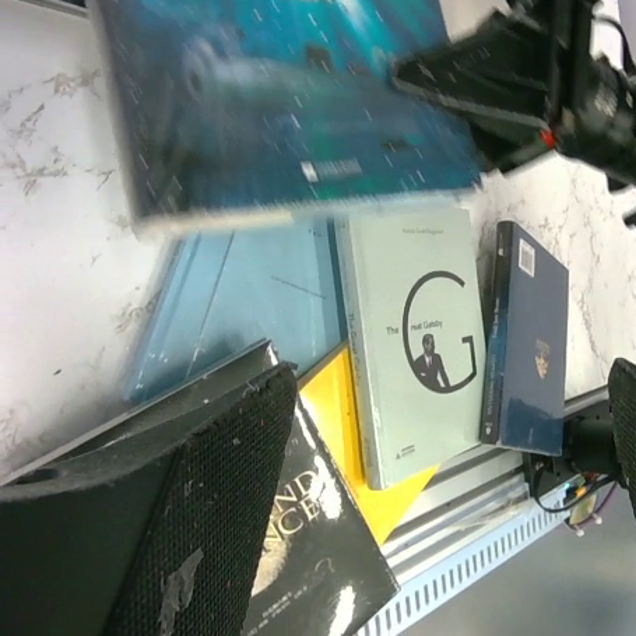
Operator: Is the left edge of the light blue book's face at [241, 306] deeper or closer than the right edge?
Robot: closer
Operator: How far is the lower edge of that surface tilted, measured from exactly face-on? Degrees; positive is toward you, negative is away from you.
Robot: 4
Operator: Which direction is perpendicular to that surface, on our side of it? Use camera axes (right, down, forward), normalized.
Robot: (0.50, -0.05, -0.87)
